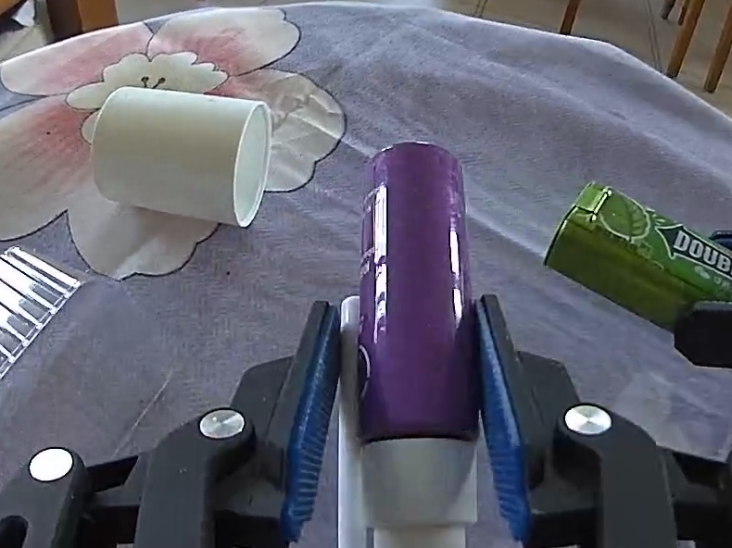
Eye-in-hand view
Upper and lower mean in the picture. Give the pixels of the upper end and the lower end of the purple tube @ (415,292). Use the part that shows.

(409,142) and (421,442)

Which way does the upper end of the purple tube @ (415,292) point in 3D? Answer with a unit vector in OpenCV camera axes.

(0.02, -0.85, 0.52)

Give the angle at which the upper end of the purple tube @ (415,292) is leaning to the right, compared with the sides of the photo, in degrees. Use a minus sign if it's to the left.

-2

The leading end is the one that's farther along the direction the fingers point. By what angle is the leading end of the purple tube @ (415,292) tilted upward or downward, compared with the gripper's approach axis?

up by 34 degrees

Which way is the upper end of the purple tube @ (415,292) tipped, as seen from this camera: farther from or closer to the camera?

farther

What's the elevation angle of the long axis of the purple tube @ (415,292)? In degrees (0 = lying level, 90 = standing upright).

1 degree

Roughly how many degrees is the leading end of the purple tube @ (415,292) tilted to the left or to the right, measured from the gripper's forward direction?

left by 1 degree

